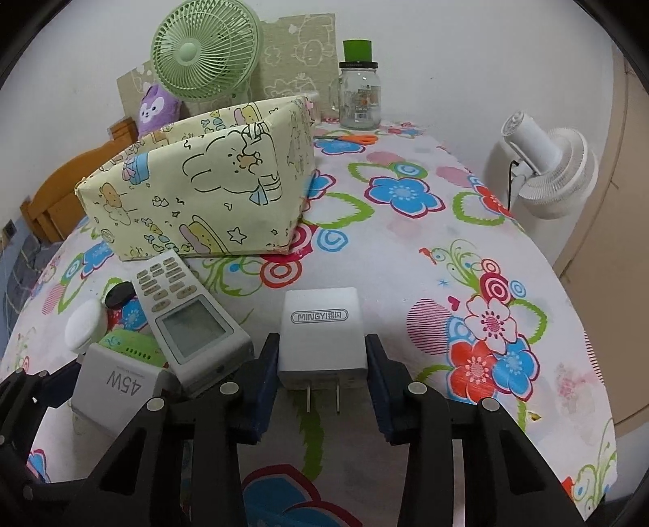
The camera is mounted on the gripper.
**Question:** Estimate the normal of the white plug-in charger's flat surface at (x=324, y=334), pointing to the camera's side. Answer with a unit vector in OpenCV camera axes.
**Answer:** (-0.06, -0.72, -0.69)

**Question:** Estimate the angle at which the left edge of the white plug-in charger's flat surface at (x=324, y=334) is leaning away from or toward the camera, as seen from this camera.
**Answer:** Away from the camera by 4°

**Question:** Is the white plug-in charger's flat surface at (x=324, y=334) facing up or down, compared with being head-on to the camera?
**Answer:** Up

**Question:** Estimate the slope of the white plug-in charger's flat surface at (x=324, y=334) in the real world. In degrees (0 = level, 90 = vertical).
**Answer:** 1°

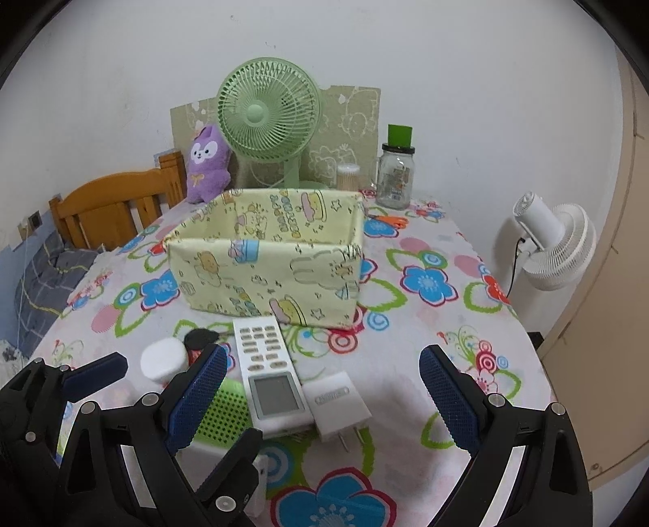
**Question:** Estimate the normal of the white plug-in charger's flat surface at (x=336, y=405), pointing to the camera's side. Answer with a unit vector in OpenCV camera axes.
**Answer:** (-0.01, -0.83, -0.56)

